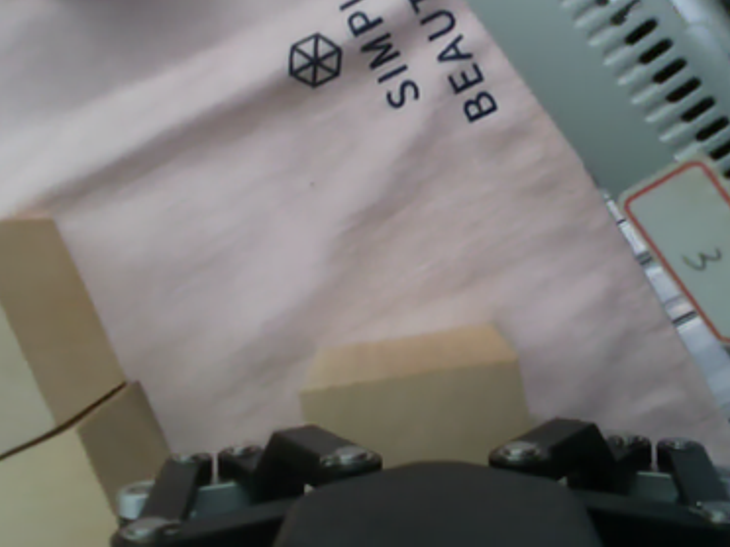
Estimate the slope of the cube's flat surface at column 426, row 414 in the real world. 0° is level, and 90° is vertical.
3°.
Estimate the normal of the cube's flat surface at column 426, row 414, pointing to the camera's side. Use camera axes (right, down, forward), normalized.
[-0.04, 0.06, -1.00]
